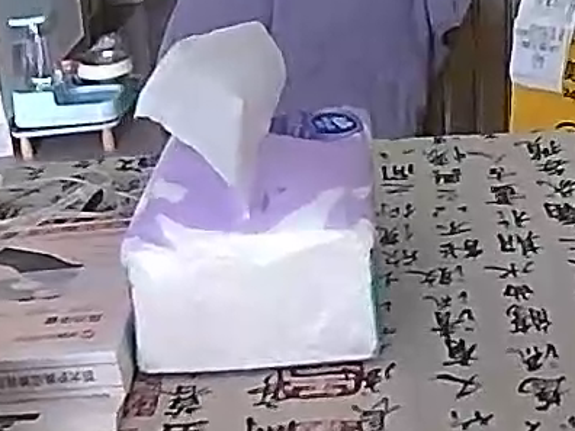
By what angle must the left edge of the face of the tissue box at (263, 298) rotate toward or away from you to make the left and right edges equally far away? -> turn it toward me by 4°
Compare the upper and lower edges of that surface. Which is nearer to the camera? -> upper
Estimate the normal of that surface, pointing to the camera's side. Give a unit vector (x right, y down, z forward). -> [-0.04, 0.39, -0.92]
